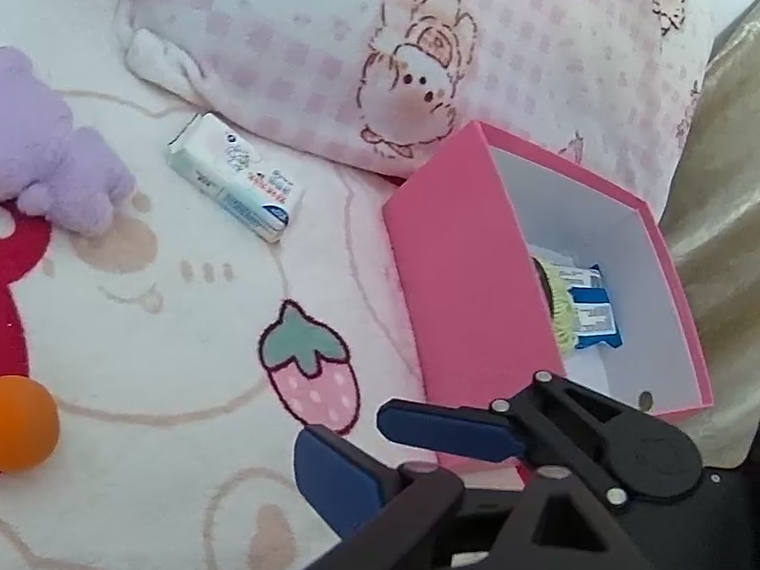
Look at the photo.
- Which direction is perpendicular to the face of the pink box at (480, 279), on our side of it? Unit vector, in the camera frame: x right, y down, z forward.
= (-0.77, -0.10, -0.64)
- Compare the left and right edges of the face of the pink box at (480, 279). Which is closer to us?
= Right
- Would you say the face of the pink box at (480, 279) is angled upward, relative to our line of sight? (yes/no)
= Yes
